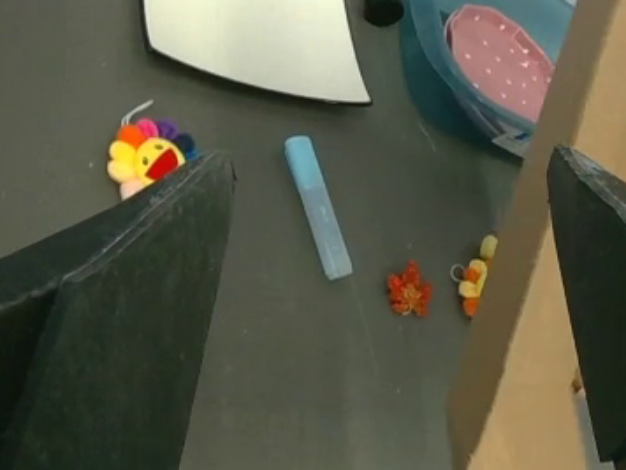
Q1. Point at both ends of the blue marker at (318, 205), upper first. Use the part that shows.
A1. (296, 135) and (340, 277)

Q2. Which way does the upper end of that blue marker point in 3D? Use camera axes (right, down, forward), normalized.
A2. [-0.30, -0.94, 0.18]

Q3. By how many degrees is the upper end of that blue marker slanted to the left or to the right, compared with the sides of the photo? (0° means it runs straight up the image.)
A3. 17° left.

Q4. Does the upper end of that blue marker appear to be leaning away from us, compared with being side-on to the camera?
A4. Yes.

